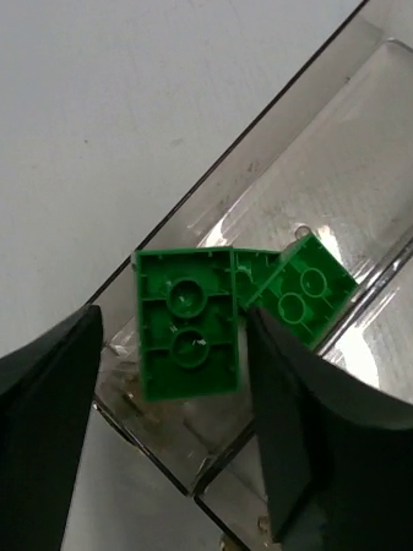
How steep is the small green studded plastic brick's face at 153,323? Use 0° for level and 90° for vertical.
14°.
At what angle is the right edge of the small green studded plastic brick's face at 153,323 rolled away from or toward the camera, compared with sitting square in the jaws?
Away from the camera by 5°.
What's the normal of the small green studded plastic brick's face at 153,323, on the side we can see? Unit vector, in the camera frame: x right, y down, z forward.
(0.11, -0.18, -0.98)
